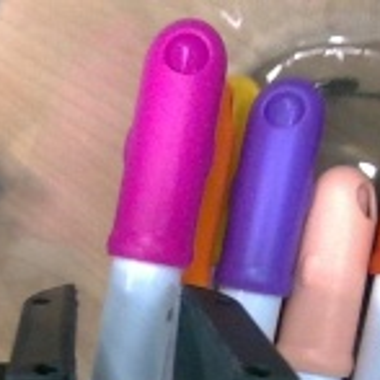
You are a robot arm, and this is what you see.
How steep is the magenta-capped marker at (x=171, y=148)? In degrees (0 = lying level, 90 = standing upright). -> 2°.
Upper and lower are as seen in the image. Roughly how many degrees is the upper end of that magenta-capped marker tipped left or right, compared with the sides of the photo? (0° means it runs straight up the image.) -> 9° right.
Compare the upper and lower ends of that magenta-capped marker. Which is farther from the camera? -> The upper end.
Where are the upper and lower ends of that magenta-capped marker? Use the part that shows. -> (x=192, y=20) and (x=152, y=262)
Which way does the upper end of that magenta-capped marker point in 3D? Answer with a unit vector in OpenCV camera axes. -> x=0.15, y=-0.98, z=0.13
